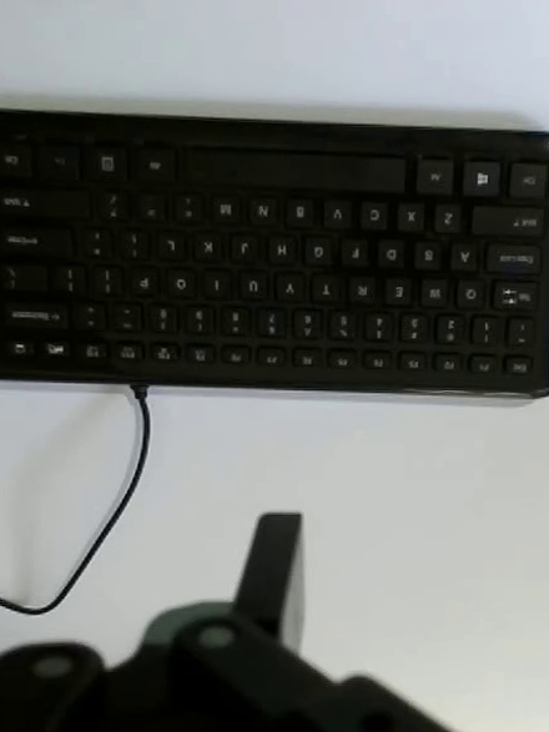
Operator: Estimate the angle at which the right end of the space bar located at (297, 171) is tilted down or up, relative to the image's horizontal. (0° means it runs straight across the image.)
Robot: down by 3 degrees
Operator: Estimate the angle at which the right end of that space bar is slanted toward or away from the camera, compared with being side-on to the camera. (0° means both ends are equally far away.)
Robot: toward by 4 degrees
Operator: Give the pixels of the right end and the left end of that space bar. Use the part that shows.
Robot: (406, 176) and (186, 166)
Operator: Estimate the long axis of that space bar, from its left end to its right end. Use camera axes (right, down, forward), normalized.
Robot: (0.99, 0.04, -0.09)
